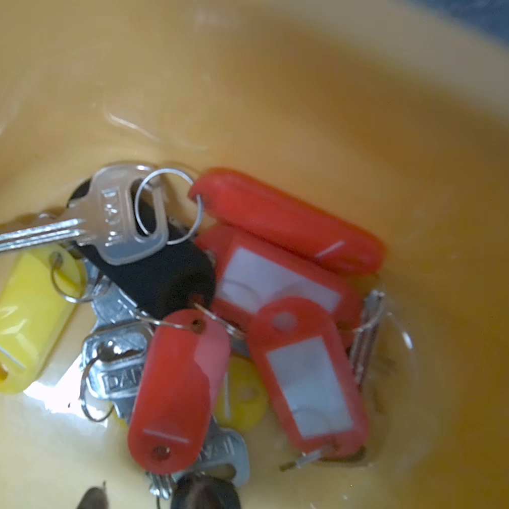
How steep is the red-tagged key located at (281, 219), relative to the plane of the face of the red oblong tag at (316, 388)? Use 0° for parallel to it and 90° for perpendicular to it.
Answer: 4°
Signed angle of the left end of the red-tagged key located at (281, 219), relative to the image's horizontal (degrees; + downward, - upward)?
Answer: -25
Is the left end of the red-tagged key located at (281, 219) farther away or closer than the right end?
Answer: Closer
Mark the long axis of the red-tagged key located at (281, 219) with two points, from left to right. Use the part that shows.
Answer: (193, 179) and (381, 265)
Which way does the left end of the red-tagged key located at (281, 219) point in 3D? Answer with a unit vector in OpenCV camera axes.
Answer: (-0.89, -0.41, -0.20)
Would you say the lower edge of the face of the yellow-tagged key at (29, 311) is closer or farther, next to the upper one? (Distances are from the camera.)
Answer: Farther
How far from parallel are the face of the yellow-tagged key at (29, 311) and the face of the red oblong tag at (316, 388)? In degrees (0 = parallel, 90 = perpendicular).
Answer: 5°
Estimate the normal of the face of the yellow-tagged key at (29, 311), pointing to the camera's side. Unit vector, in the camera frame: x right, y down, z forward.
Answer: (0.17, 0.12, -0.98)
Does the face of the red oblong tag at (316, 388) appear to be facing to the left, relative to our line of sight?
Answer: No
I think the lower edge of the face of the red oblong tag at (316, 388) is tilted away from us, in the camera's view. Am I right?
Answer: Yes
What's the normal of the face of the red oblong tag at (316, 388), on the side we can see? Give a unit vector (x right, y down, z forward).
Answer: (0.25, 0.10, -0.96)
